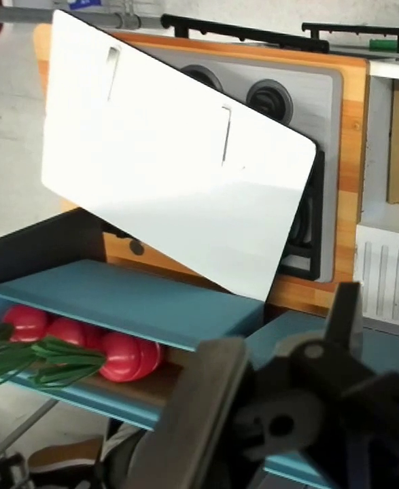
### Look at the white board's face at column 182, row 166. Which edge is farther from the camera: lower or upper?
The lower edge

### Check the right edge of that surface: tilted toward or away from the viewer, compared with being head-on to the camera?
Toward the viewer

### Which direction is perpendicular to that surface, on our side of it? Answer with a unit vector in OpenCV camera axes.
[-0.63, 0.34, -0.70]

